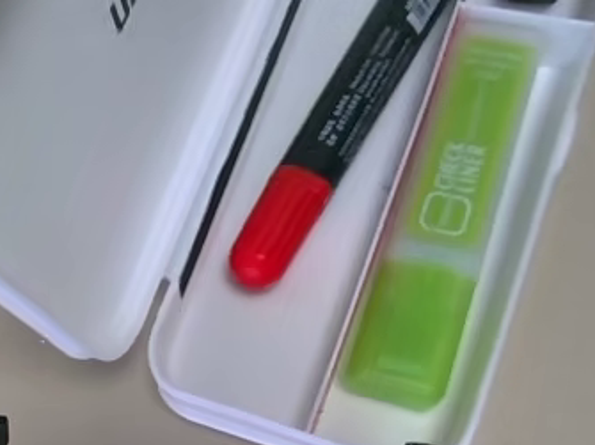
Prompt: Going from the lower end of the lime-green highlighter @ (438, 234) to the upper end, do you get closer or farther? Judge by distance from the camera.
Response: Farther

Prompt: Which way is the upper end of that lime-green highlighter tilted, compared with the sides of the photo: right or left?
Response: Right

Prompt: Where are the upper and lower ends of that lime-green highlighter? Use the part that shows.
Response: (501, 36) and (385, 402)

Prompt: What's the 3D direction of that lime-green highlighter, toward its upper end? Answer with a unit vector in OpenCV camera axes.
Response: x=0.28, y=-0.85, z=0.44

